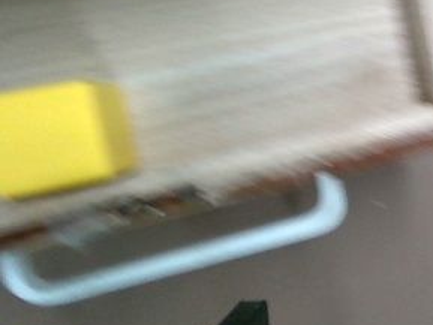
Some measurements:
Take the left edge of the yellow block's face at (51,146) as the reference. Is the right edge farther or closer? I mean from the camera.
Closer
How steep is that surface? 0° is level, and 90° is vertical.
2°
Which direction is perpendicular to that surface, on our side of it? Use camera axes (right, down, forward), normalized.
[-0.14, 0.01, -0.99]
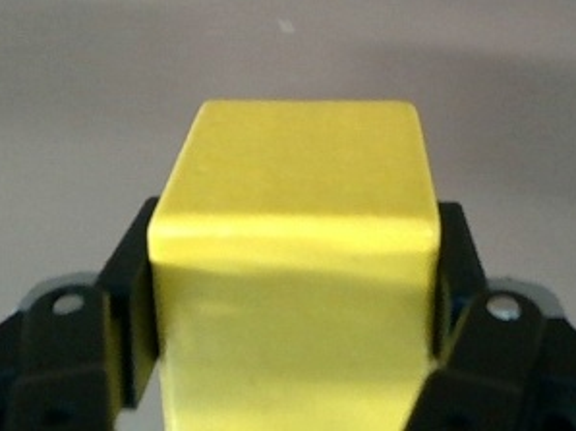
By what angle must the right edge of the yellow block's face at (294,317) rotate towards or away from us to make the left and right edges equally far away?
Turn it away from us by 5°
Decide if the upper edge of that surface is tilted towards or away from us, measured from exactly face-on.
Towards us
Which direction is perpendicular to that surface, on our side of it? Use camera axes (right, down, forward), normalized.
[-0.08, 0.51, -0.85]
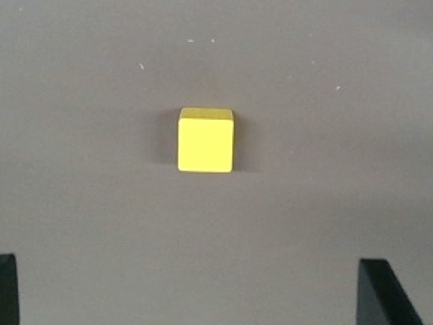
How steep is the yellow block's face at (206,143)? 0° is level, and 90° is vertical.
2°
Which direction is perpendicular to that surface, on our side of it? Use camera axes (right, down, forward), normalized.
[0.00, 0.28, -0.96]
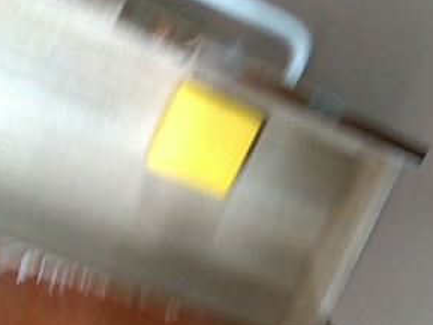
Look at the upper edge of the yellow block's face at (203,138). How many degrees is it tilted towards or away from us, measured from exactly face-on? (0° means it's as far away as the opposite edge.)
Towards us by 17°
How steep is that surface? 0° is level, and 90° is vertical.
12°
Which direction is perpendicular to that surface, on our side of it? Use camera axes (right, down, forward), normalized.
[-0.04, 0.33, -0.94]
